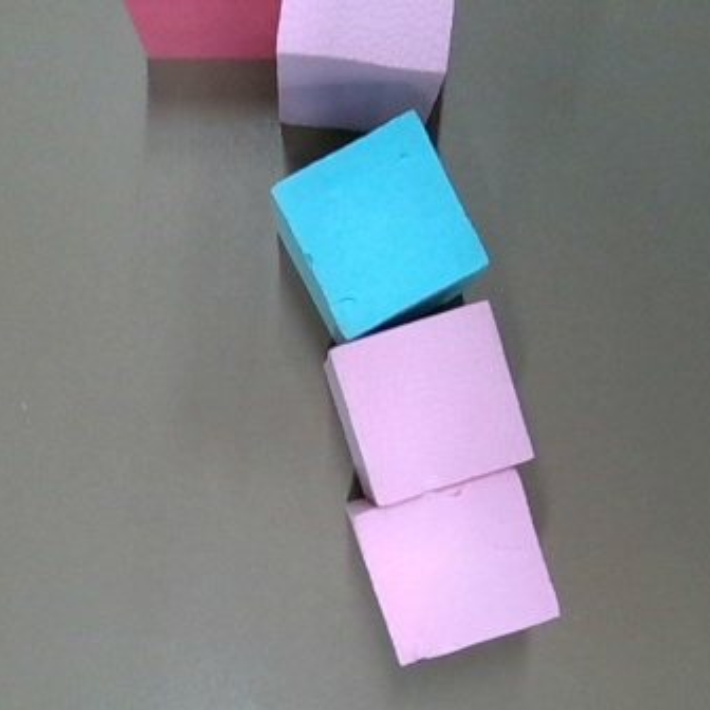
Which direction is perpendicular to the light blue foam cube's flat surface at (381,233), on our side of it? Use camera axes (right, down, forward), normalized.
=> (0.05, -0.10, -0.99)
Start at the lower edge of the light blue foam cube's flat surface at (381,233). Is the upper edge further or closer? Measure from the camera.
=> Further.
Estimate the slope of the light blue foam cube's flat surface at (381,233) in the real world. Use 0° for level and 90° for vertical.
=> 0 degrees.
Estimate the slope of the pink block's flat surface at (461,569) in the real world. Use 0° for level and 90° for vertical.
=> 0 degrees.
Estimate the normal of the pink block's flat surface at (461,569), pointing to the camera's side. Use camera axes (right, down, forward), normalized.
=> (0.06, -0.10, -0.99)
